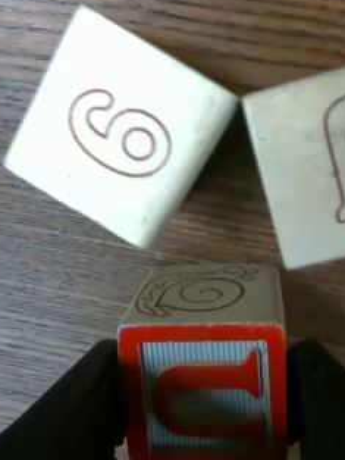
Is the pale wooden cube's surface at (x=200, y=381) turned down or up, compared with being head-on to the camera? down
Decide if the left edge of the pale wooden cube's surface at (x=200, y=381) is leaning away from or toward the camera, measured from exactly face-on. away
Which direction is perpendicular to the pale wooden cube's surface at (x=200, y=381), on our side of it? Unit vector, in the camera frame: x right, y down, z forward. (-0.18, 0.23, -0.95)
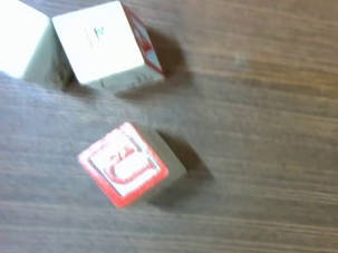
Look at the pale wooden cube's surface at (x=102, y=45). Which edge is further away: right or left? left
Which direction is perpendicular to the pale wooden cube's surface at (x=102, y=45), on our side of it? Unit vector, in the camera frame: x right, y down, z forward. (-0.31, -0.10, -0.95)
